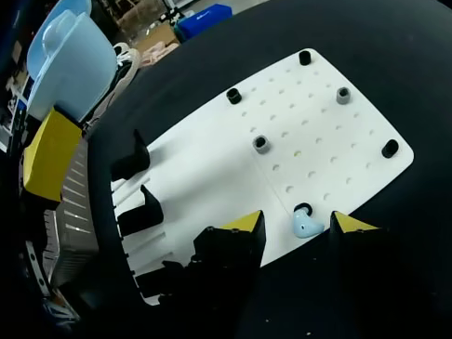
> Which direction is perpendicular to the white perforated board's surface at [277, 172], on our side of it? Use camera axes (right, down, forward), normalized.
x=-0.43, y=-0.28, z=-0.86
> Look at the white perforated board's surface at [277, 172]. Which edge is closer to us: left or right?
The right edge
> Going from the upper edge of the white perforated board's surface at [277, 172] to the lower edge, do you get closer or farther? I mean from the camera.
Closer
